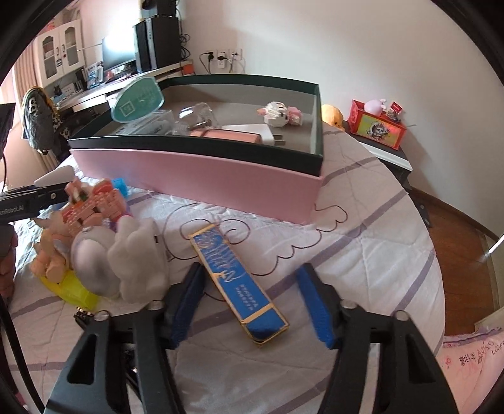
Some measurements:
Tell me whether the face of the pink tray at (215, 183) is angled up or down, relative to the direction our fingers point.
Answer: Down.
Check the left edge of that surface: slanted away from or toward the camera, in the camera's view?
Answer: Away from the camera.
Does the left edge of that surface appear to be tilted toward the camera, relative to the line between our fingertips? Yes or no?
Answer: No.
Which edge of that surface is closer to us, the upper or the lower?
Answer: The upper edge.
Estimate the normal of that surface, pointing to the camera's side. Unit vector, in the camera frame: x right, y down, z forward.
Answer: (-0.27, 0.70, -0.66)
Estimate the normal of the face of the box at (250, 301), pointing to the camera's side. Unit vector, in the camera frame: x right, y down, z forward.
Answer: (0.01, -0.72, -0.70)
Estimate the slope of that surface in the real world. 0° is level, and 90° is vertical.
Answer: 3 degrees.
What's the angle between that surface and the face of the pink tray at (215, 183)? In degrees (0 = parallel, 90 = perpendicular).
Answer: 87 degrees.
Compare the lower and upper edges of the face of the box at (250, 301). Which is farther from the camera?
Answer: The upper edge.
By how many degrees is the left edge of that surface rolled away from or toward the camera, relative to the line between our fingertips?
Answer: 0 degrees.
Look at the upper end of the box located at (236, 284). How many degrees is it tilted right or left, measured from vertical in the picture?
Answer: 33 degrees left.
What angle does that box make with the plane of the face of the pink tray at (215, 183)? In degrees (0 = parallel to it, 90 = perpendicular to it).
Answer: 42 degrees.
